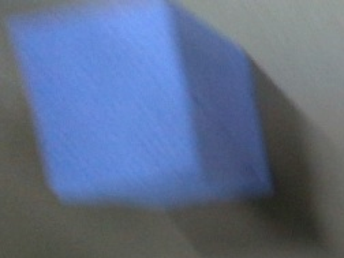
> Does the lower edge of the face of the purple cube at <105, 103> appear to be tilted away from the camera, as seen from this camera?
No.
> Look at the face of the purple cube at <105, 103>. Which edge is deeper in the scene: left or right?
The left edge.
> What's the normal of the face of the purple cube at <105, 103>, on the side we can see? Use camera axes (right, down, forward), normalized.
x=-0.55, y=-0.10, z=-0.83
